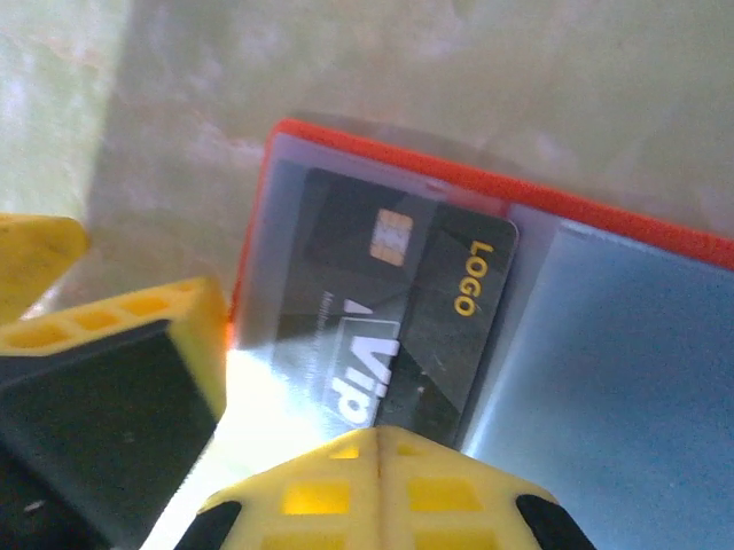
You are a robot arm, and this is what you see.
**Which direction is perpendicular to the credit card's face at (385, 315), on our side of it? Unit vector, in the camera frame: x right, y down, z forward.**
[-0.55, 0.13, -0.83]

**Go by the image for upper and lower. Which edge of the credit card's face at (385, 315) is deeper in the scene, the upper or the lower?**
The lower edge.

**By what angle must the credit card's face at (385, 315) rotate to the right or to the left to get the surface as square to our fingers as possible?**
Turn it 33° to the right.

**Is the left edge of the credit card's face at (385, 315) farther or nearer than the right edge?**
Farther.

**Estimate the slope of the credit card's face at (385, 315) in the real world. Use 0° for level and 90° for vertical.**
2°.

